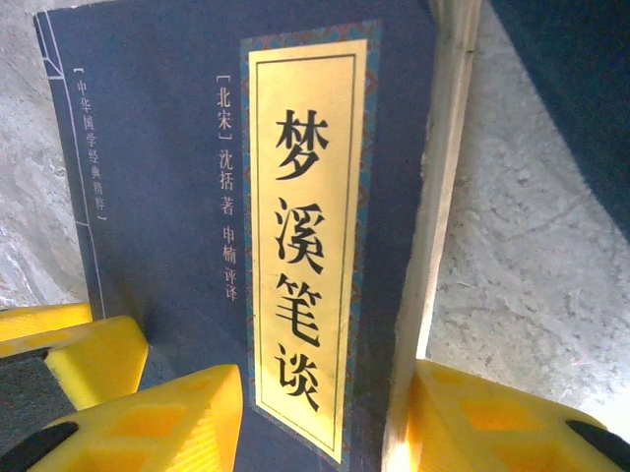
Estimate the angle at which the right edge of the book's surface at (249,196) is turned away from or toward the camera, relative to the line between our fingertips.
Toward by 32°

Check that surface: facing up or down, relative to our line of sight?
Down

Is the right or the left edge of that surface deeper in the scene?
Left

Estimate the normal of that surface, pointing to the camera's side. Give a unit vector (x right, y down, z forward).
x=-0.53, y=0.24, z=-0.81

